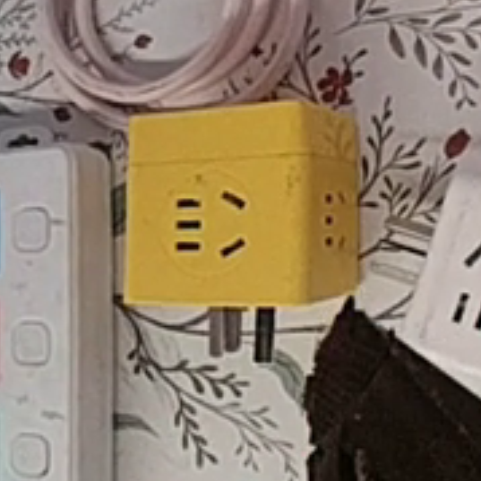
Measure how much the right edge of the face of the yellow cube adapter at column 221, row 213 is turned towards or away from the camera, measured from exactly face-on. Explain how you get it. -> Normal (right, down, forward): (-0.38, 0.02, -0.93)
Result: 23 degrees towards
